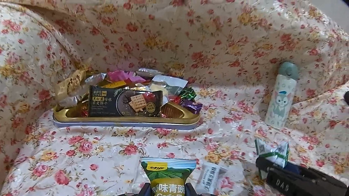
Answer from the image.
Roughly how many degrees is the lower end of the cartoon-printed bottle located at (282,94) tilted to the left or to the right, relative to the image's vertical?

left by 15 degrees

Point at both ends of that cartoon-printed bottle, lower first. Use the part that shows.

(273,126) and (290,62)

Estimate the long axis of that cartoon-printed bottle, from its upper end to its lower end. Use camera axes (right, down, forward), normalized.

(-0.17, 0.97, 0.18)

